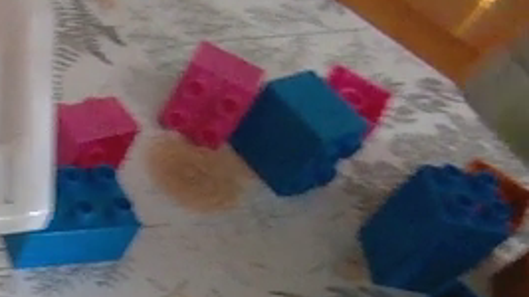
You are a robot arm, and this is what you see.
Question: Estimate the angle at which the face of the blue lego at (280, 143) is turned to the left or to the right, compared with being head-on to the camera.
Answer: left by 34°

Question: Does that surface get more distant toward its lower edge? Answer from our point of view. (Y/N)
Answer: Y

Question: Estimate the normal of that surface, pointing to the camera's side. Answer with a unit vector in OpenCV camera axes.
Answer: (-0.57, 0.17, -0.80)

